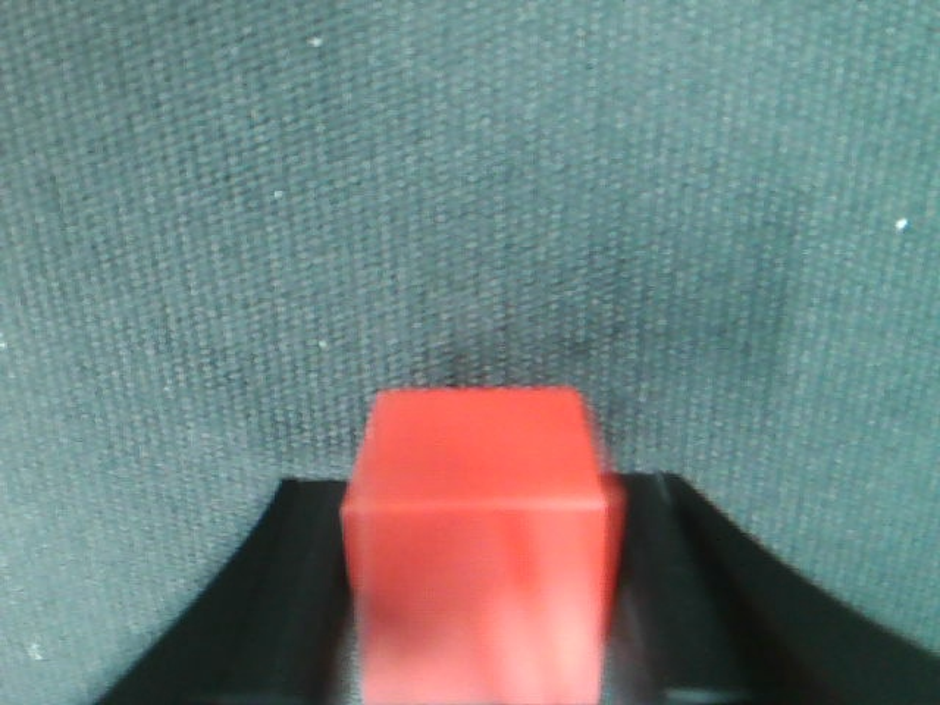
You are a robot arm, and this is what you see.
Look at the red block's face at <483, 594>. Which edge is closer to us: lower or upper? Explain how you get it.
Normal (right, down, forward): (-0.02, 0.40, -0.92)
Result: upper
